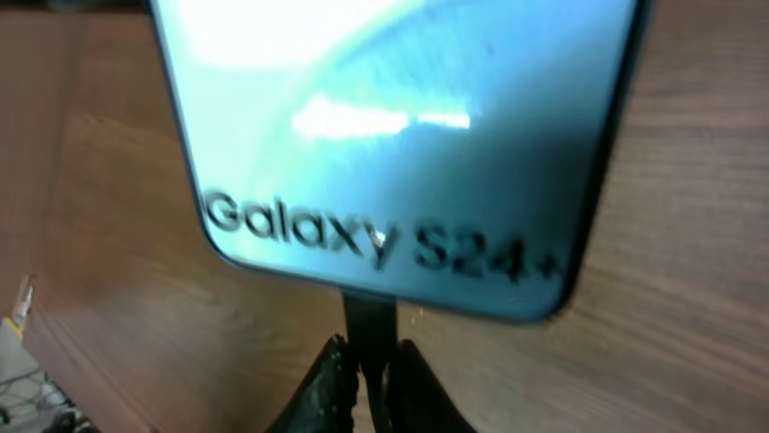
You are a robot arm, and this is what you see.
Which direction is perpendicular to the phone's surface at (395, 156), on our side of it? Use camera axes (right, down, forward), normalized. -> (-0.25, 0.38, -0.89)
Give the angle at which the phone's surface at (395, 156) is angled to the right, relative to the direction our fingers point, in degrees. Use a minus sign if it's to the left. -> -15
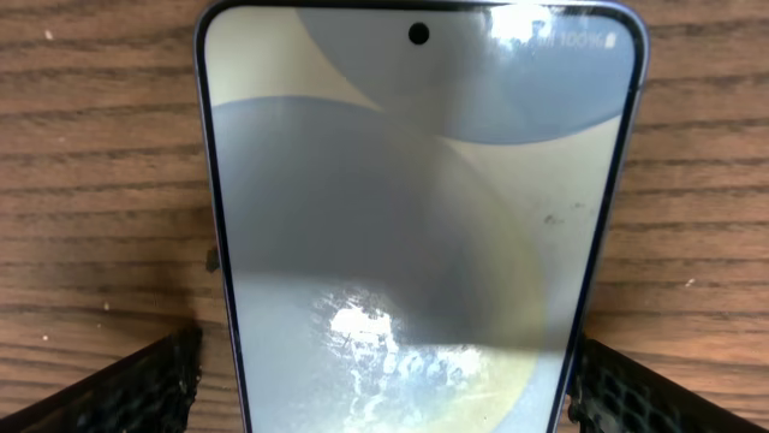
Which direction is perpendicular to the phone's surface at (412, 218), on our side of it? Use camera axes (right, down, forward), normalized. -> (-0.03, 0.36, -0.93)
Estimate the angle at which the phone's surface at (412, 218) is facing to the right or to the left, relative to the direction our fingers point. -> left by 1°
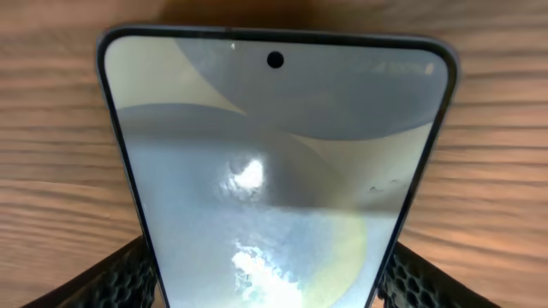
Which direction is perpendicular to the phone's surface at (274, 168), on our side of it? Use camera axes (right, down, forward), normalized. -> (-0.05, 0.50, -0.87)
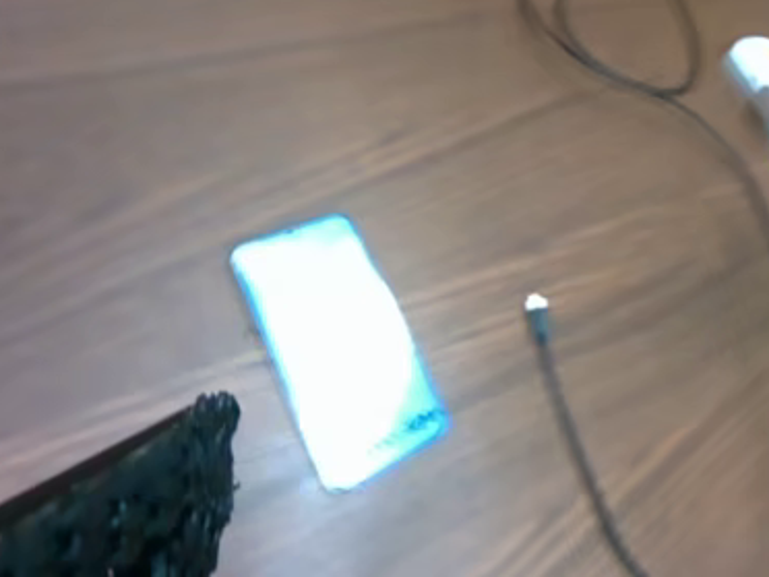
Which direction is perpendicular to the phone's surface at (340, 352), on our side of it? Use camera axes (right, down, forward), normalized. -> (0.16, -0.33, -0.93)
